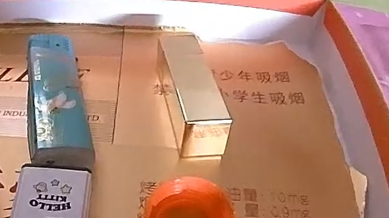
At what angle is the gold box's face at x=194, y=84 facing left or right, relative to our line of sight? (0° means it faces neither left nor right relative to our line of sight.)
right by 4°
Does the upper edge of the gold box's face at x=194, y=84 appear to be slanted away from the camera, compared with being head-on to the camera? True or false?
true
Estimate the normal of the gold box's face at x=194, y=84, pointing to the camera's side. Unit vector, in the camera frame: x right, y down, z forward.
(0.05, -0.74, -0.67)
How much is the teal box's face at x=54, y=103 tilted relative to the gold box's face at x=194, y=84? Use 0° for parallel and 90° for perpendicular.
8°
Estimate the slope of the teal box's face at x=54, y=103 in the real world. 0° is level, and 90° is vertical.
5°
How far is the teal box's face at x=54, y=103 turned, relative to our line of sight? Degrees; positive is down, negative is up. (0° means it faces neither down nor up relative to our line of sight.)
-50
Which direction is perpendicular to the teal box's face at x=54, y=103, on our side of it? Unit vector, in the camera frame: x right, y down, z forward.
(0.18, -0.75, -0.63)
